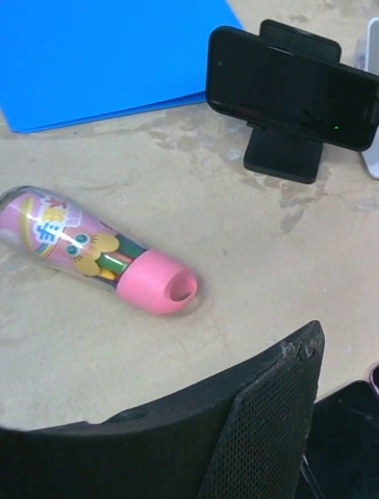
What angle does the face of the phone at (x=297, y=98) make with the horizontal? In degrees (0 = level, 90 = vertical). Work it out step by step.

Normal (right, down, forward): (-0.27, 0.64, -0.72)
Up: (-0.10, -0.46, -0.88)
Result: 69°

